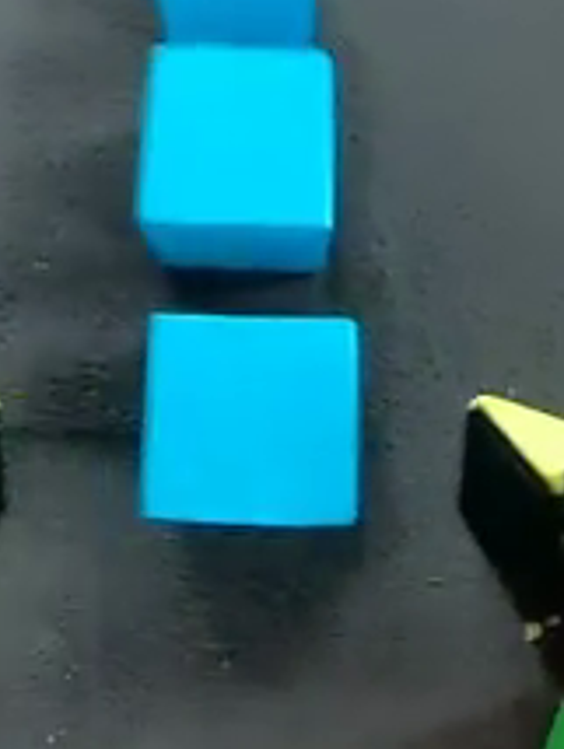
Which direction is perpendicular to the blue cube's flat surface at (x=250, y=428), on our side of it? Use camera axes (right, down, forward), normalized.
[0.02, -0.12, -0.99]

